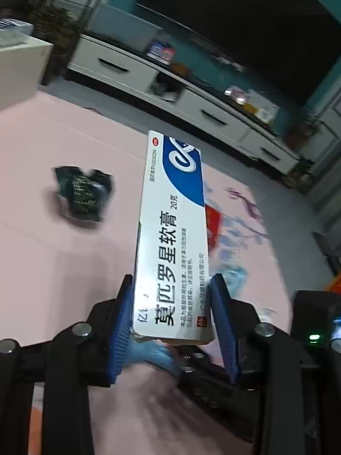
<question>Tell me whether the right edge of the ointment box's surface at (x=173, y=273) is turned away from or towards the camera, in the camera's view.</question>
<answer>Away from the camera</answer>
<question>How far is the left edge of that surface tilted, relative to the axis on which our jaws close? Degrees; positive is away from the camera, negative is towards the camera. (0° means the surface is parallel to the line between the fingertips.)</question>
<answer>-21</answer>
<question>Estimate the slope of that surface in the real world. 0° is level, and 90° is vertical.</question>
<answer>16 degrees</answer>
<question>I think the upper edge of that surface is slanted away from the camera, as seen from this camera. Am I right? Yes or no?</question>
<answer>Yes</answer>
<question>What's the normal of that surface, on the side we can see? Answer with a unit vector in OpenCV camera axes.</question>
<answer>(0.37, -0.46, -0.81)</answer>
